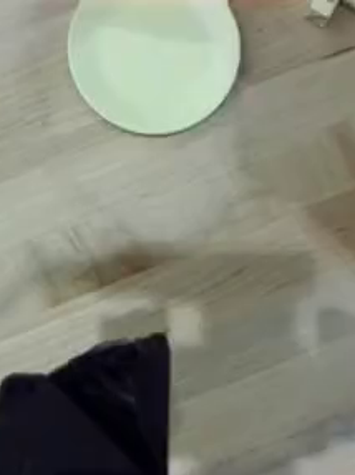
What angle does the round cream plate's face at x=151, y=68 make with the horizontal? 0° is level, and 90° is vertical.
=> 1 degree
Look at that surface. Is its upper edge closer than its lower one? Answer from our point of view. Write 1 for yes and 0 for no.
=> 0
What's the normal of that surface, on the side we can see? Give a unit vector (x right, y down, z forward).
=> [0.02, -0.14, -0.99]
